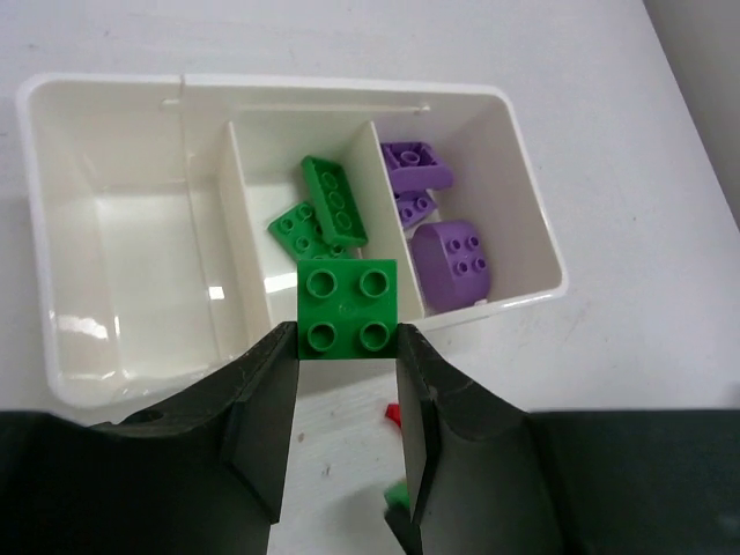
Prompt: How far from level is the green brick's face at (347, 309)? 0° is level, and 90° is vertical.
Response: 26 degrees.

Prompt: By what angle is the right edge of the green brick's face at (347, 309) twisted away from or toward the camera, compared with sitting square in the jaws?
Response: 0 degrees.

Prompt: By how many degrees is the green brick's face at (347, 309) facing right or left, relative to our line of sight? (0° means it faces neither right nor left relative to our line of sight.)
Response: 3 degrees left.

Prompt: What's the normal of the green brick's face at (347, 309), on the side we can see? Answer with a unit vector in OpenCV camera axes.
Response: [0.00, -0.07, -1.00]

